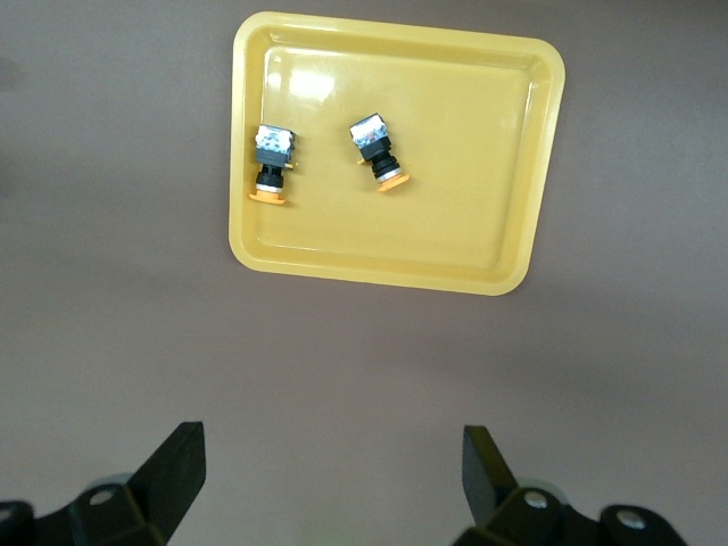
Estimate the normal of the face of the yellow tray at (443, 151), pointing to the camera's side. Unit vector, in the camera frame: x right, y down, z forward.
(-0.04, 0.25, -0.97)
